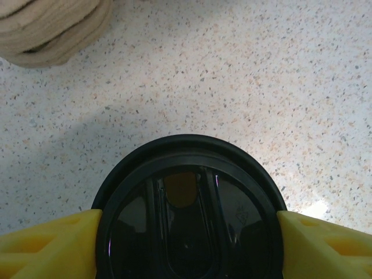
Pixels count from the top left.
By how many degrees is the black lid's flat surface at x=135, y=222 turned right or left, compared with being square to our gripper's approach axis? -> Right by 5°.
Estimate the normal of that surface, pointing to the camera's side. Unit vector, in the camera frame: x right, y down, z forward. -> x=0.06, y=-0.15, z=-0.99
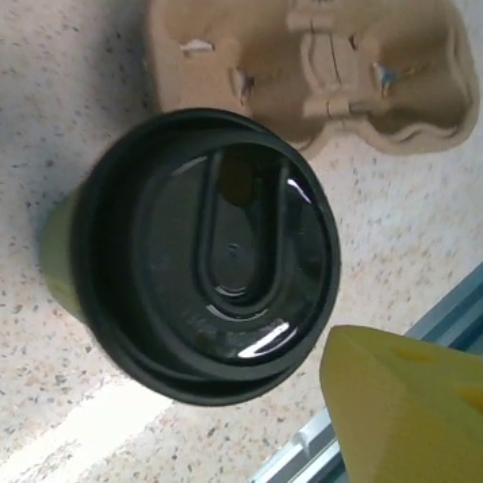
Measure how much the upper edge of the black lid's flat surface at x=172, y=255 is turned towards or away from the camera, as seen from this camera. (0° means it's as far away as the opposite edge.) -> Towards the camera by 2°.
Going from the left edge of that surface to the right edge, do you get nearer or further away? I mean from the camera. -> Further away.
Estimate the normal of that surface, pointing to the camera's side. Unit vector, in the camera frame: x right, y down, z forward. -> x=0.56, y=0.00, z=-0.83
